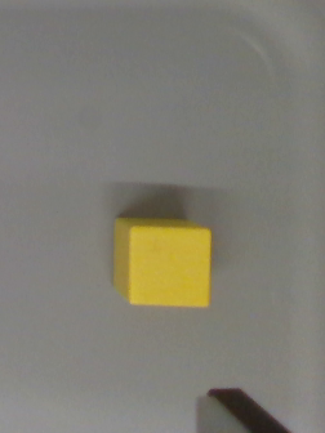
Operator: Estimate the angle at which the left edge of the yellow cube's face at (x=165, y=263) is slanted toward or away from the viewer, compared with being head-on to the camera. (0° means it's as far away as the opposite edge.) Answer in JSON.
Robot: {"direction": "toward", "degrees": 14}
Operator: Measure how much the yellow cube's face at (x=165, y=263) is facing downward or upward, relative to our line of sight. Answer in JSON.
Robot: {"direction": "down", "degrees": 6}
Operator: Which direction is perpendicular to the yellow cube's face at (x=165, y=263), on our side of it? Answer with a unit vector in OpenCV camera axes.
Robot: (0.23, 0.05, -0.97)
